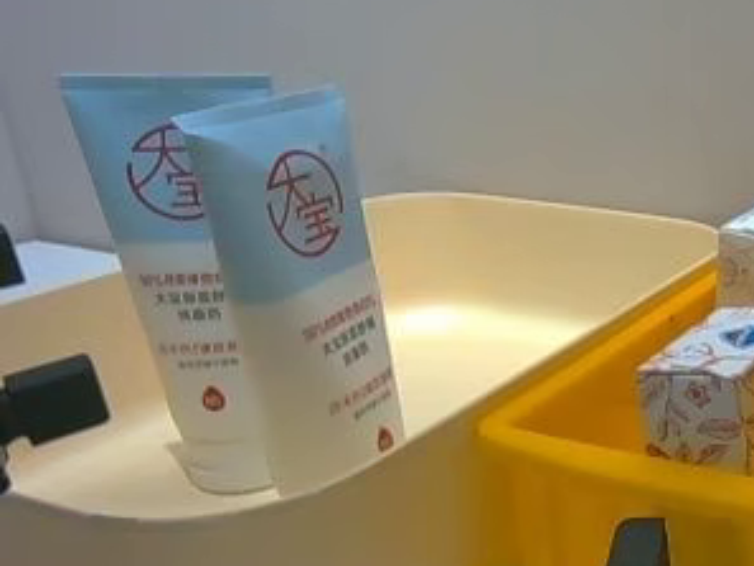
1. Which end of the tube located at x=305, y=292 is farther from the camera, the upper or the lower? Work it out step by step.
Ends: upper x=264, y=93; lower x=345, y=481
Axis, lower to upper (right, down, forward): (-0.16, -0.97, -0.16)
Result: Lower.
